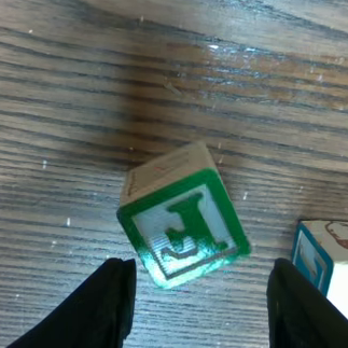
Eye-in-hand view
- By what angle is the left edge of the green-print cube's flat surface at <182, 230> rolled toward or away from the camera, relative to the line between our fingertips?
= Toward by 3 degrees
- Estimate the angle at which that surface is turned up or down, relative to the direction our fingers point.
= Up by 18 degrees
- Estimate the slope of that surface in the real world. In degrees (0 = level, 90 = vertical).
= 8 degrees
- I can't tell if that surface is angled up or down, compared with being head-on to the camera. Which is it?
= Down
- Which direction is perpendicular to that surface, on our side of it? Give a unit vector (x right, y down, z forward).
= [0.01, 0.19, -0.98]
